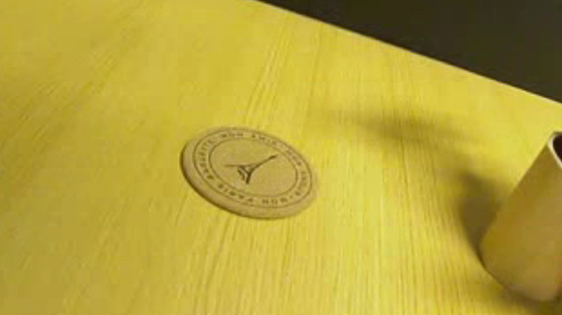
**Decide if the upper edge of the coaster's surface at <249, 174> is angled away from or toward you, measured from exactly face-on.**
away from me

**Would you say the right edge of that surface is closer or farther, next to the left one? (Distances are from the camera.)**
farther

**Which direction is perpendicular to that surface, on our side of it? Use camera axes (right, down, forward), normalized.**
x=0.35, y=-0.74, z=-0.57

